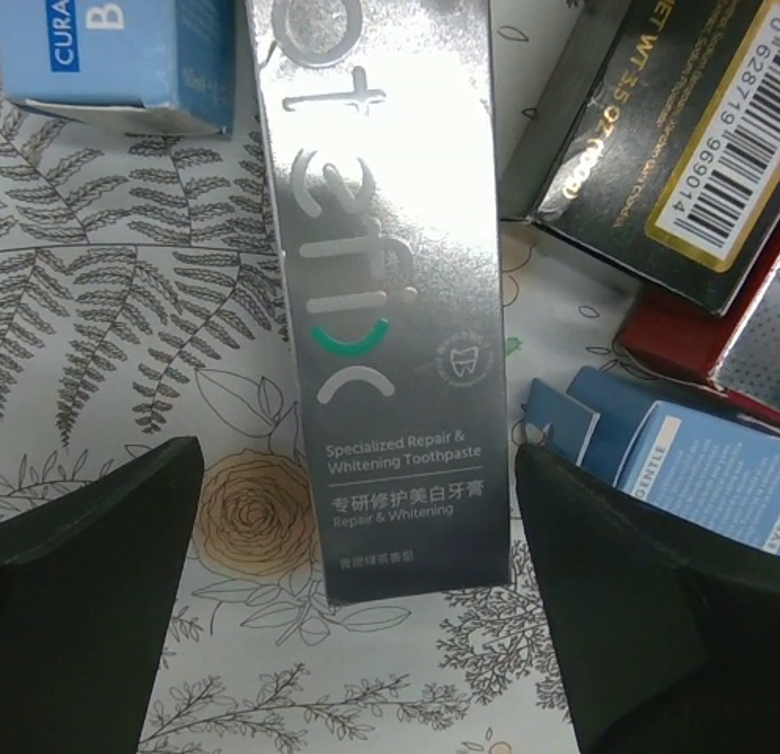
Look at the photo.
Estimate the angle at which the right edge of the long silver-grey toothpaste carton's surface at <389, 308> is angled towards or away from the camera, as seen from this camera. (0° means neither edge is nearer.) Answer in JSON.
{"direction": "away", "degrees": 7}
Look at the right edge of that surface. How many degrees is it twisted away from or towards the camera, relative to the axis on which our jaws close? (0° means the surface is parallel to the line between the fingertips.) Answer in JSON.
{"direction": "away", "degrees": 5}
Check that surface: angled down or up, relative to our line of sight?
down
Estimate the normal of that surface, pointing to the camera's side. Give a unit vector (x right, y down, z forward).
x=0.12, y=0.25, z=-0.96
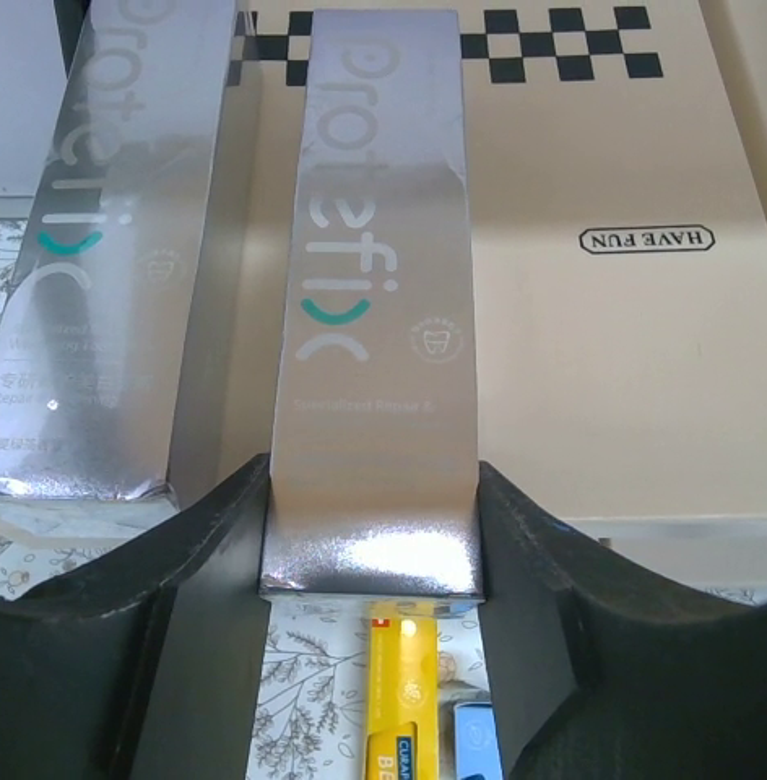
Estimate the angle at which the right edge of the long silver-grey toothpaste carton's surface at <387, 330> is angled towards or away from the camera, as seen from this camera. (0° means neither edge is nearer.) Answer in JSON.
{"direction": "towards", "degrees": 1}
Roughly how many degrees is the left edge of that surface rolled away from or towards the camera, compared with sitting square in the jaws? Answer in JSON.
{"direction": "away", "degrees": 1}
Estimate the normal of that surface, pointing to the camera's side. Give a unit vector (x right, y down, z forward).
x=-0.02, y=-0.43, z=-0.90
